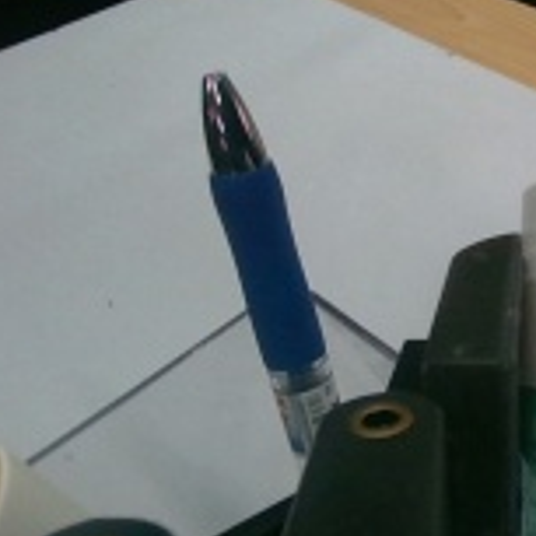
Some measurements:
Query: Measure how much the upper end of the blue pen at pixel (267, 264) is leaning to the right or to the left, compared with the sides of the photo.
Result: 17 degrees left
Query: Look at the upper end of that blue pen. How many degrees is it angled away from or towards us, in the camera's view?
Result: 20 degrees towards
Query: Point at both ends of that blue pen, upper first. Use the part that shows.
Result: (210, 74) and (322, 447)
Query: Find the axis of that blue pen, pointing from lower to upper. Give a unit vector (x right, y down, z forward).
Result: (-0.26, -0.91, -0.32)
